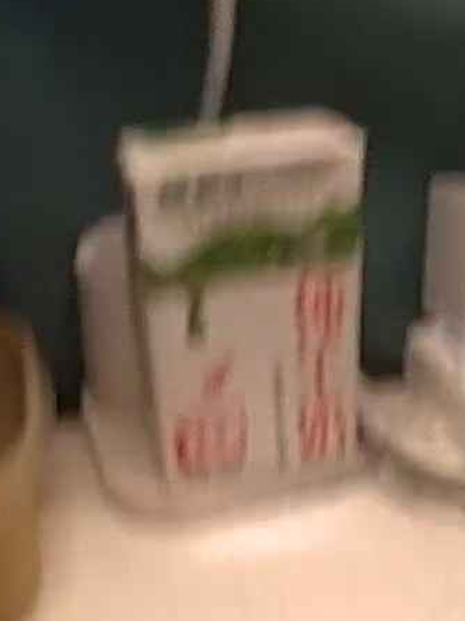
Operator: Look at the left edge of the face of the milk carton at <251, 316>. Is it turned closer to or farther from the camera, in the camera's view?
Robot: Closer to the camera.
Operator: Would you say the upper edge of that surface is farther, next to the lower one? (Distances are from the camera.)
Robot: No.
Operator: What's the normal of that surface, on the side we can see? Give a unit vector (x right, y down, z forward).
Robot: [0.20, 0.37, -0.91]
